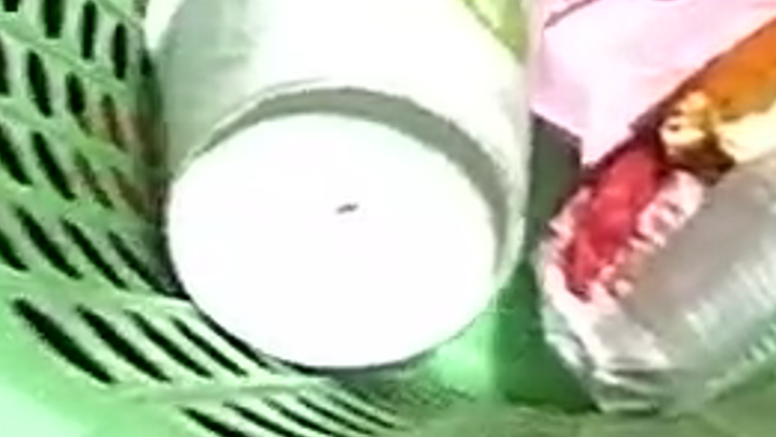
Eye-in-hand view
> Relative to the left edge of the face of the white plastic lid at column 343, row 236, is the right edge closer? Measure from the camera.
No
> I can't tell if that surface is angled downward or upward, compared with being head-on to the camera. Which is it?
Down
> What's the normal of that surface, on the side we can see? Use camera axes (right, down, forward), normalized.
x=0.16, y=0.39, z=-0.91
